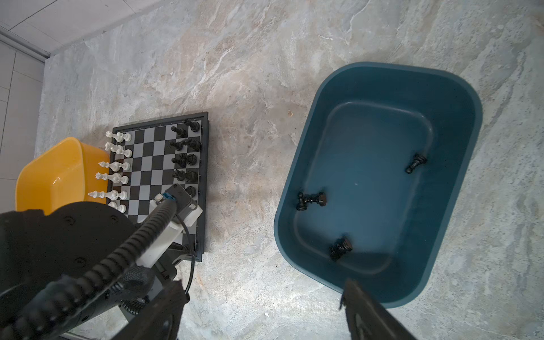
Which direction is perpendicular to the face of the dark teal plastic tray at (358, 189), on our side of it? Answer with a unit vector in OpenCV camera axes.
x=-0.29, y=-0.18, z=-0.94

